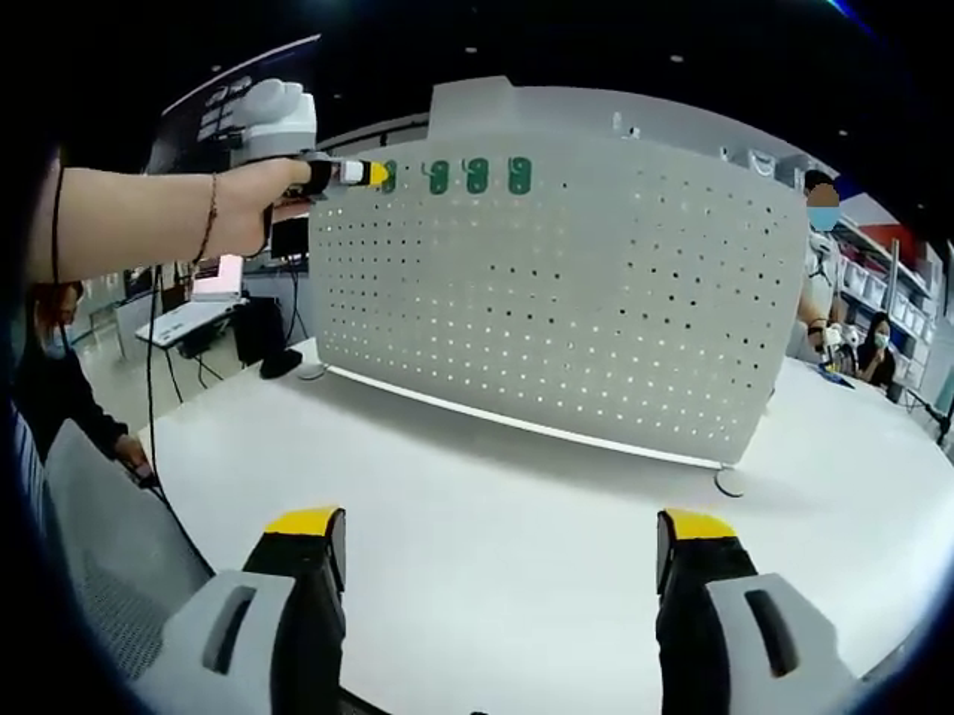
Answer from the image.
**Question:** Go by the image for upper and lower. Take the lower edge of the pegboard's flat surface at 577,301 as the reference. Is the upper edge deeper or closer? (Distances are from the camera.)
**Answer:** closer

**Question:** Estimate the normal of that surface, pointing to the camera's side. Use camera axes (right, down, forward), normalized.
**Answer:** [-0.41, 0.34, -0.85]

